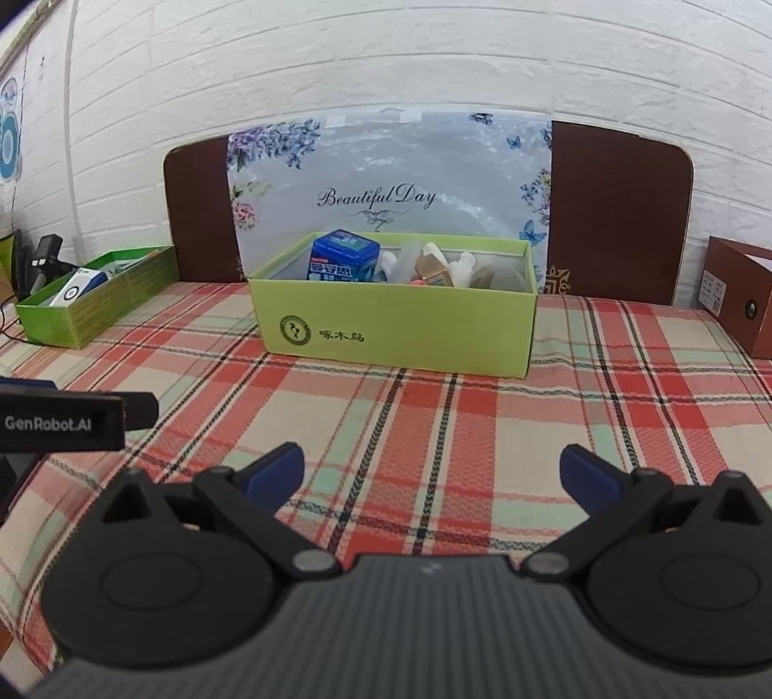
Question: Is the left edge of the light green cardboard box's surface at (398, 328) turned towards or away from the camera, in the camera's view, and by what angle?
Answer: 17 degrees away

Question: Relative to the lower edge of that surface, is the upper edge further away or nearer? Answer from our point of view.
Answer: nearer

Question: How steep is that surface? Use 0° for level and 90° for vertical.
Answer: 88 degrees

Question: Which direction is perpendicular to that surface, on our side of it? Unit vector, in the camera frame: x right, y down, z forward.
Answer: (-0.27, 0.55, -0.79)

